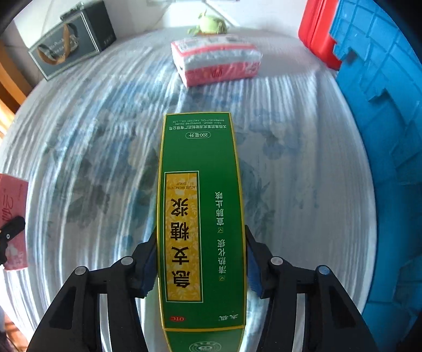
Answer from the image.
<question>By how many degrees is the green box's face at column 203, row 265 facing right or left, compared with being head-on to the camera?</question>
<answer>right by 1°</answer>
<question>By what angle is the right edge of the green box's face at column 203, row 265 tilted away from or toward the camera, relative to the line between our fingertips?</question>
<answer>0°</answer>
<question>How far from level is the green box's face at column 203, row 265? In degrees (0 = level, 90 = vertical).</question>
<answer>4°</answer>
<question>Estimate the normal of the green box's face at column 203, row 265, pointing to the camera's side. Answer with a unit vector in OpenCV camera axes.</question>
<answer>[0.05, -0.42, -0.91]</answer>
